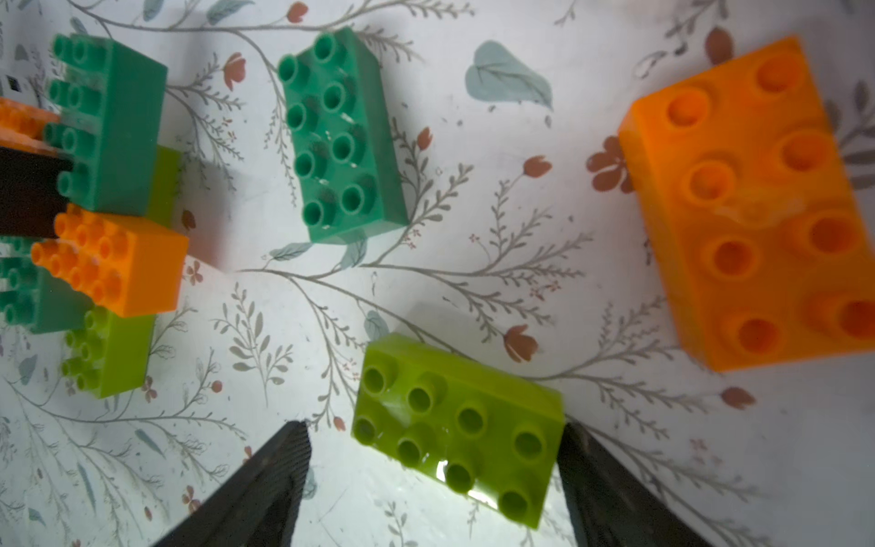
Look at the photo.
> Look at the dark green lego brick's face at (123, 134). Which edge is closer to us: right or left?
the left edge
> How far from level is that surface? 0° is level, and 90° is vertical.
84 degrees
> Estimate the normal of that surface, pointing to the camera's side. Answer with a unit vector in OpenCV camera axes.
[0.87, 0.30, -0.40]
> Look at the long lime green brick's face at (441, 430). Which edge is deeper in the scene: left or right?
the left edge
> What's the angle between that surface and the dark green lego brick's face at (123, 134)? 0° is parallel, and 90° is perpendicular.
82 degrees
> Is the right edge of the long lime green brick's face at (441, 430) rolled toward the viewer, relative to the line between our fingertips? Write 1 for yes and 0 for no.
1
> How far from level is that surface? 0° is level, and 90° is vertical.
4 degrees
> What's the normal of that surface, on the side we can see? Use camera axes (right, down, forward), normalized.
[-0.27, -0.01, -0.96]
